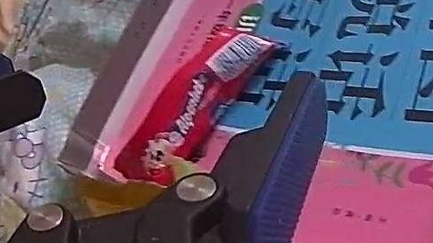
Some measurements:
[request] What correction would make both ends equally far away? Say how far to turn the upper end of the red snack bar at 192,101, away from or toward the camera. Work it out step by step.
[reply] Ends: upper 257,21; lower 129,181
Axis, lower to upper (right, down, forward): [0.62, -0.78, 0.11]
Result: turn it toward the camera by 7°
